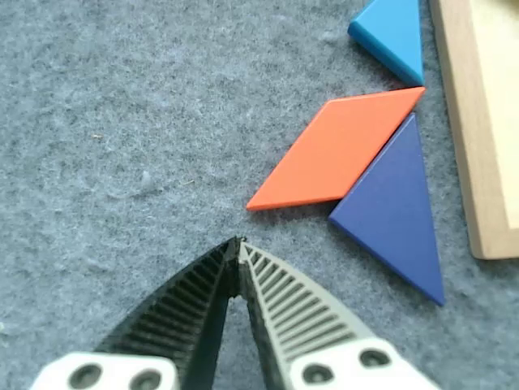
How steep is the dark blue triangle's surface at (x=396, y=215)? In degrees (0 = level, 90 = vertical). 3°
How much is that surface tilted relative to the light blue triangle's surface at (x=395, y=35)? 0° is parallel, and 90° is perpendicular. 2°
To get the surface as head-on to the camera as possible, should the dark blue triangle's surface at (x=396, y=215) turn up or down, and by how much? turn it down by 4°
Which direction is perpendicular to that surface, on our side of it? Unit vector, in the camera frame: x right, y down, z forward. x=-0.08, y=-0.12, z=-0.99
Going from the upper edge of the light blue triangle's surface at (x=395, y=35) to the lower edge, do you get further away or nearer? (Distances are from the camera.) nearer
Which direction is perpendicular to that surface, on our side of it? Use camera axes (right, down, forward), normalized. x=-0.09, y=-0.09, z=-0.99
